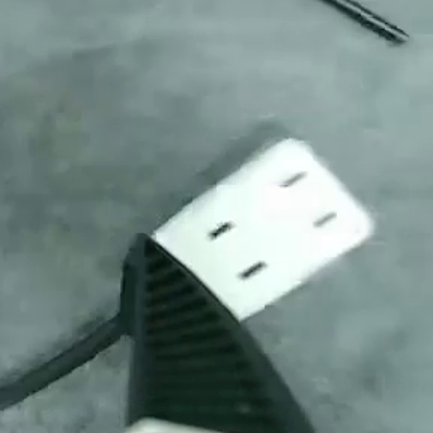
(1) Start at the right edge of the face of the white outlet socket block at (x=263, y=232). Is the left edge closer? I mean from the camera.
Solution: yes
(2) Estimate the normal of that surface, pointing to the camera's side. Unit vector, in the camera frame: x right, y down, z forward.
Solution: [0.18, -0.08, -0.98]
